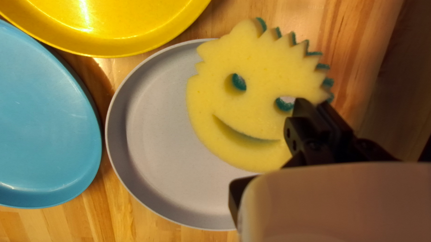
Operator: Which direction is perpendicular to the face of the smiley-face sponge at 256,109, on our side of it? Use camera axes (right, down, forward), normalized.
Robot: (-0.28, 0.37, -0.89)
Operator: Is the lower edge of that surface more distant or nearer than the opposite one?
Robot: more distant
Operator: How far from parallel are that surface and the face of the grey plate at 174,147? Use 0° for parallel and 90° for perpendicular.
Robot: 15°
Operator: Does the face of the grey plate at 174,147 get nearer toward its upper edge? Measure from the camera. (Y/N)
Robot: Y
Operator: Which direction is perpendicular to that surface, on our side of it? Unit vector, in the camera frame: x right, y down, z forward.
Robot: (-0.03, 0.43, -0.90)
